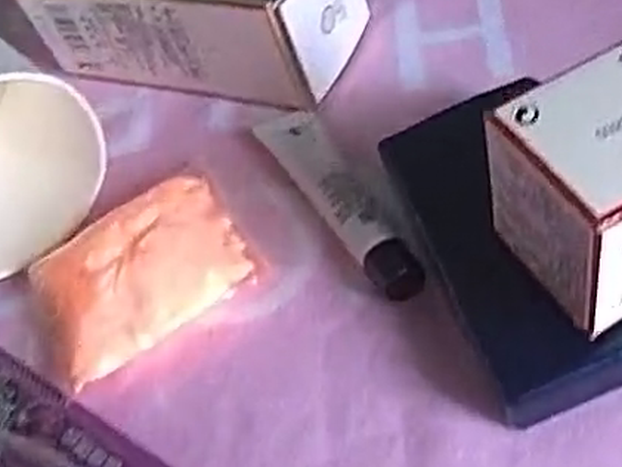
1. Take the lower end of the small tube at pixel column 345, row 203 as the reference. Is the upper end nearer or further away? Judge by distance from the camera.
Further away.
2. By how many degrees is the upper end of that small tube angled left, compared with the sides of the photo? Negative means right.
38
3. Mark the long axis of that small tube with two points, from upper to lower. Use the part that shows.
column 274, row 112 and column 415, row 295
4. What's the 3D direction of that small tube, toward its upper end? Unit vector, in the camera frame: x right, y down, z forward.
x=-0.43, y=-0.61, z=0.67
